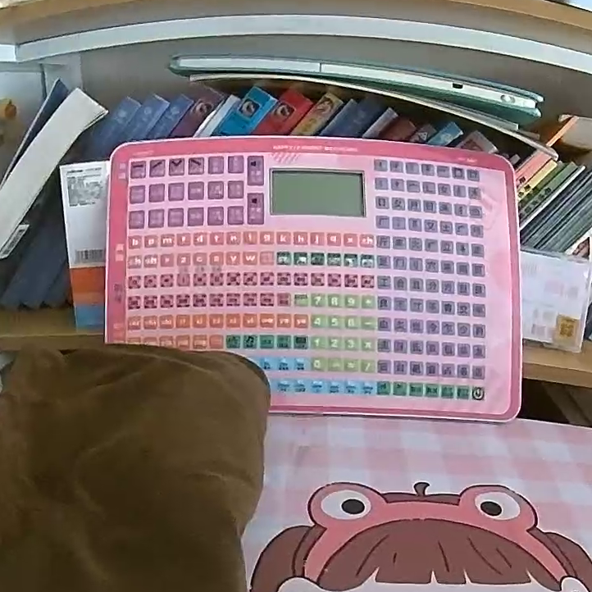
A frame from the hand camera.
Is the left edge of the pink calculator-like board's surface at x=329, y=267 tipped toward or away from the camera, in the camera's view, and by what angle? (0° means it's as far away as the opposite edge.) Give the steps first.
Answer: Normal (right, down, forward): (0.03, -0.16, -0.99)
Result: Toward the camera by 5 degrees
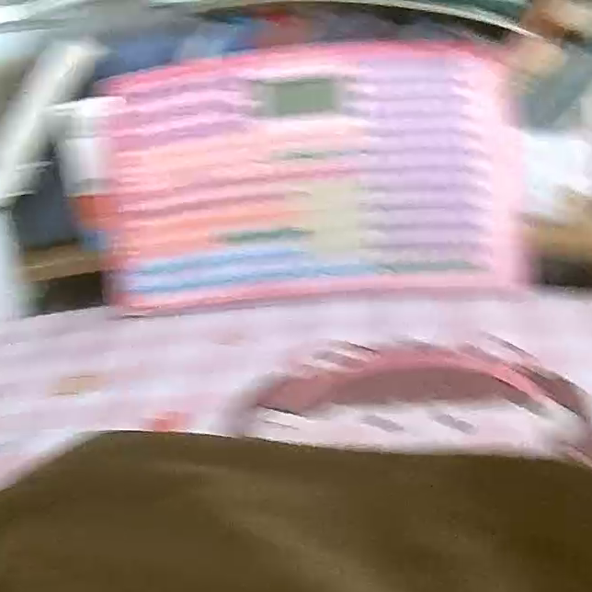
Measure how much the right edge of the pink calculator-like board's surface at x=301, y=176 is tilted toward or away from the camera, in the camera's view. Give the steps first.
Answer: Normal (right, down, forward): (-0.12, -0.10, -0.99)
Result: Toward the camera by 7 degrees
